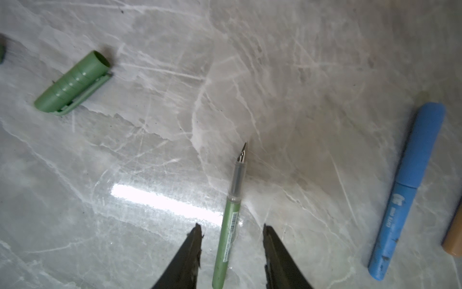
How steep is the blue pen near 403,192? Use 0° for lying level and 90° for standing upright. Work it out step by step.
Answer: Ends: upper 429,102; lower 377,280
Axis, lower to upper (right, down, forward): [0.12, -0.98, -0.17]
Up: [-0.01, 0.17, -0.99]
Result: 0°
